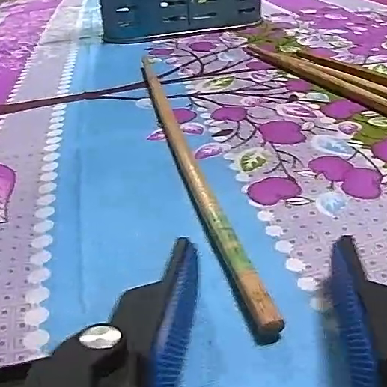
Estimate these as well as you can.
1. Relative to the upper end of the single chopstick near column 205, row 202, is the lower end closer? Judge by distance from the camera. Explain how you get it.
Ends: lower column 276, row 341; upper column 140, row 61
Axis, upper to lower (right, down, forward): (0.23, 0.52, -0.82)
Result: Yes.
